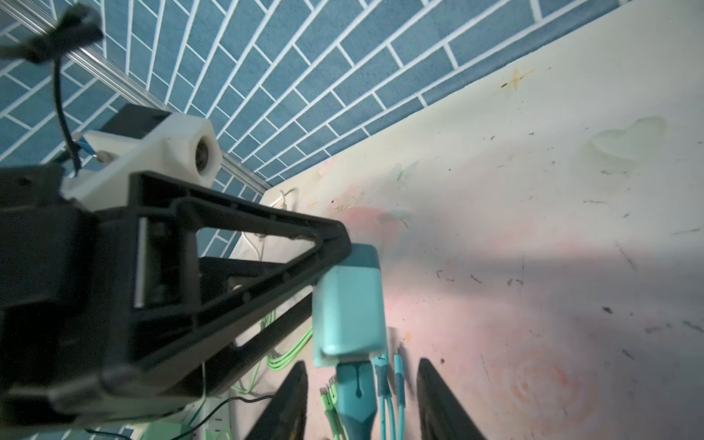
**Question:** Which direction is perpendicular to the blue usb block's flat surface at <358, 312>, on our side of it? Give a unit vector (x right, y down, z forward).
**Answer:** x=0.20, y=-0.51, z=-0.83

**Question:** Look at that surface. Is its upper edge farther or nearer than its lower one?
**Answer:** farther

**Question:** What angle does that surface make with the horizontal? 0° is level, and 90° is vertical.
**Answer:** 55°

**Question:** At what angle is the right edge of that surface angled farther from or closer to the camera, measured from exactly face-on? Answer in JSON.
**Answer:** {"direction": "farther", "degrees": 13}

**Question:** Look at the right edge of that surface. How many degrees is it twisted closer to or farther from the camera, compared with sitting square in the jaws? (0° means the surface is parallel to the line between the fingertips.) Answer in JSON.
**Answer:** {"direction": "farther", "degrees": 12}

